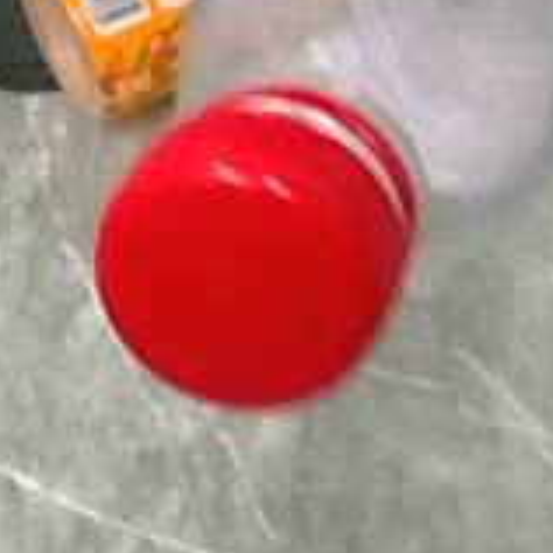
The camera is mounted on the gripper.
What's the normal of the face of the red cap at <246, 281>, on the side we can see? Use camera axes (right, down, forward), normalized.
(-0.21, 0.48, -0.85)

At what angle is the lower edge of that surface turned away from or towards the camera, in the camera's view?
30° away from the camera.

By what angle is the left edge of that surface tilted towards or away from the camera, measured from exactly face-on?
15° away from the camera.

